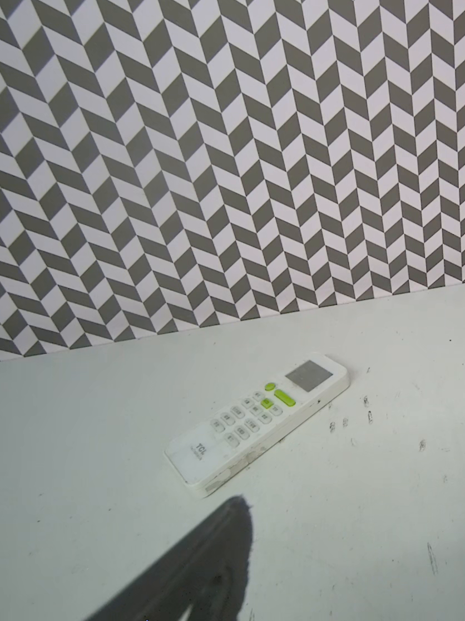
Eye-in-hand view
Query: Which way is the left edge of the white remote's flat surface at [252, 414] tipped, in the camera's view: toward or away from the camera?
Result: away
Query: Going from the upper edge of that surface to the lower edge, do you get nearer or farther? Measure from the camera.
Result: nearer
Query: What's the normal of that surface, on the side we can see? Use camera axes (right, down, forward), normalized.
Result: (-0.29, -0.85, -0.44)
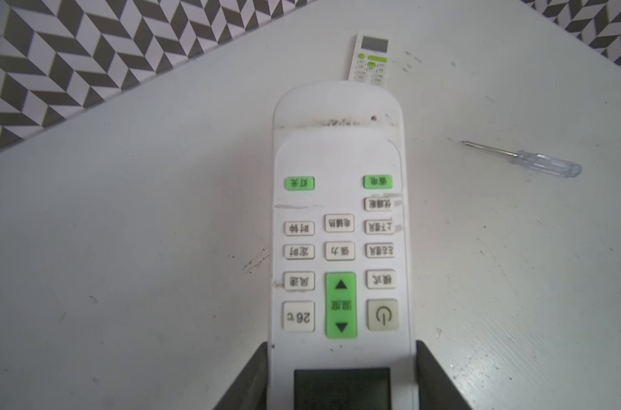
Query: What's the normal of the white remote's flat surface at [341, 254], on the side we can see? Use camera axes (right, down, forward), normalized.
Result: (-0.10, -0.26, -0.96)
